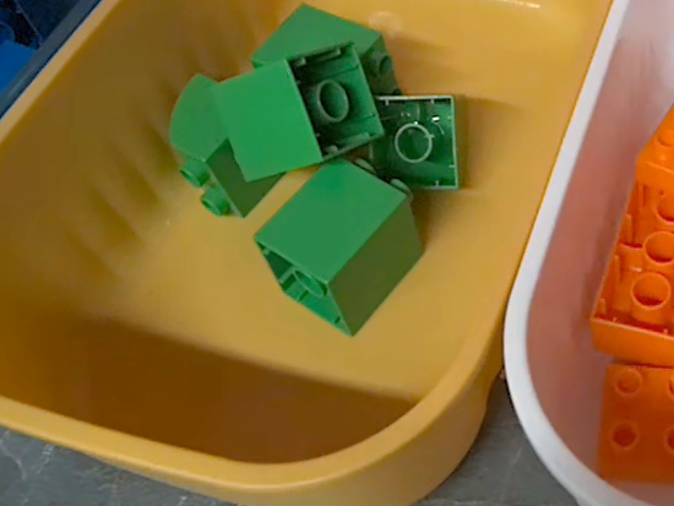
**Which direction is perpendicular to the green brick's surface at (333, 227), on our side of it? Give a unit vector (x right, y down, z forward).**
x=-0.23, y=-0.56, z=-0.80

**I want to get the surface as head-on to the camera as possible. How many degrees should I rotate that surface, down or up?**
Turn it 37° down

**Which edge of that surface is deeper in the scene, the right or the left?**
Left

